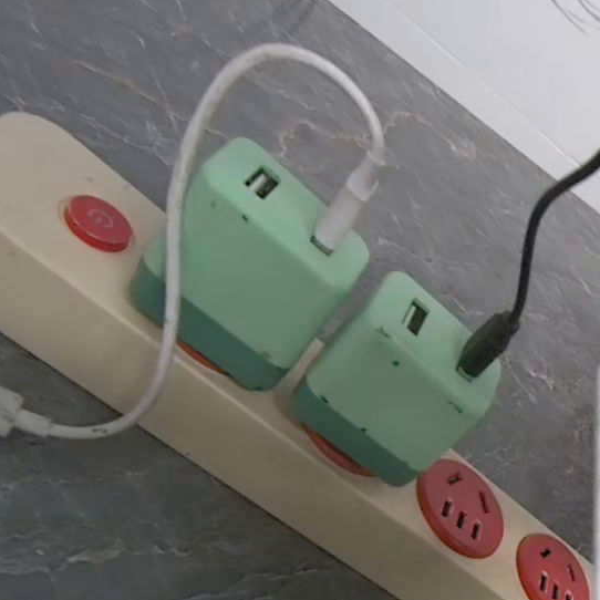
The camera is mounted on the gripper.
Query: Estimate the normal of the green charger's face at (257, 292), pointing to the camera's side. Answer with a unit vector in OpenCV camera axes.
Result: (-0.33, 0.46, -0.82)
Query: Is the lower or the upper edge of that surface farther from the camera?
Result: the lower edge
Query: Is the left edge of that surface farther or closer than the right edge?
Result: farther
